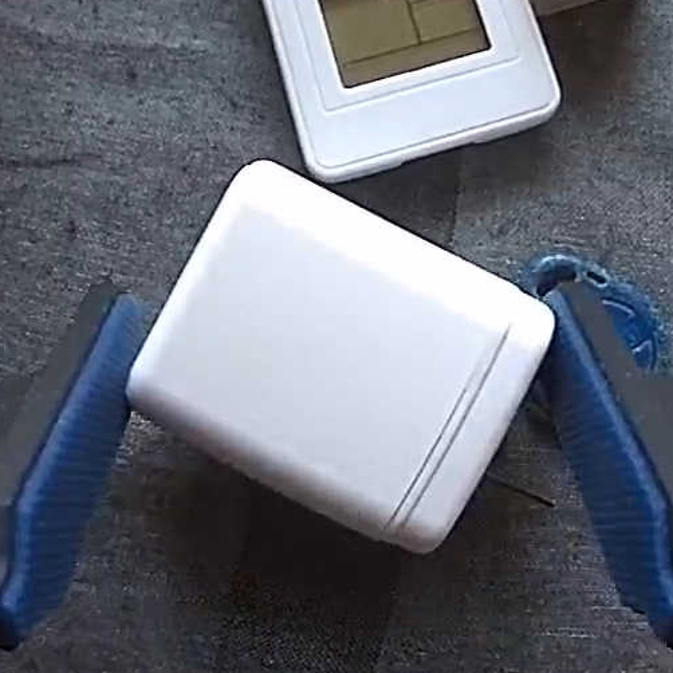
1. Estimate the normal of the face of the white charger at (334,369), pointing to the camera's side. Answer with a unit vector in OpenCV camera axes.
[-0.06, -0.01, -1.00]
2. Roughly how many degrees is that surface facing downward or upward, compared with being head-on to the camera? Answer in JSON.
{"direction": "down", "degrees": 2}
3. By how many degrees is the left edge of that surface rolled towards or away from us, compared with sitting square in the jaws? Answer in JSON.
{"direction": "away", "degrees": 3}
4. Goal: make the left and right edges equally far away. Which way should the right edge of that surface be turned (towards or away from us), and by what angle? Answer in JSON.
{"turn": "away", "degrees": 3}
